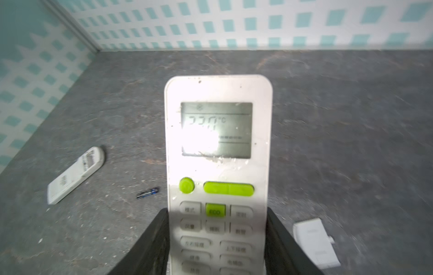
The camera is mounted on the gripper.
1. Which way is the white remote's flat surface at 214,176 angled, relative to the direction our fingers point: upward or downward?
Upward
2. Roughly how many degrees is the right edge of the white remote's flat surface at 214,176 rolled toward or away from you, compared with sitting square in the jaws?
Toward me by 8°
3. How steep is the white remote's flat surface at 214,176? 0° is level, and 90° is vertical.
33°
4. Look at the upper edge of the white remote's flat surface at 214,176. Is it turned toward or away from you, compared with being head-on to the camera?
Toward me
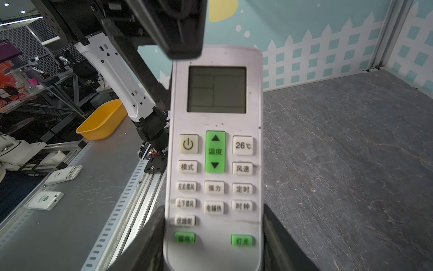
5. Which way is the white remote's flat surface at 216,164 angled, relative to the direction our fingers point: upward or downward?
Upward
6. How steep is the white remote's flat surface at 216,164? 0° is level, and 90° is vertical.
46°
